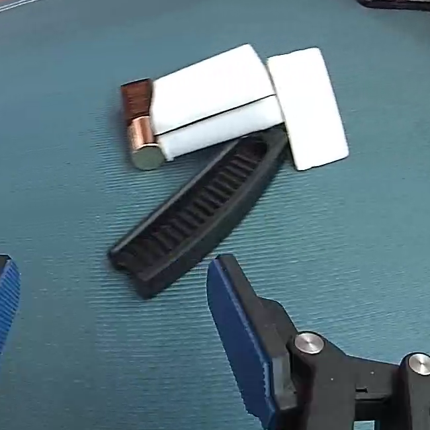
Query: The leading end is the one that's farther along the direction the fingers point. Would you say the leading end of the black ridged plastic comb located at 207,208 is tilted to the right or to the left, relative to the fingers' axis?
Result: To the right.
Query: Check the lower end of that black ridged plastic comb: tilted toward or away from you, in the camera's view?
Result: Toward me.
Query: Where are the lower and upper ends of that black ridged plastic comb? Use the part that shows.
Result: 128,284 and 282,129
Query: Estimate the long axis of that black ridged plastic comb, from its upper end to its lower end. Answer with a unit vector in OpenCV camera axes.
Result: x=-0.64, y=0.65, z=-0.42
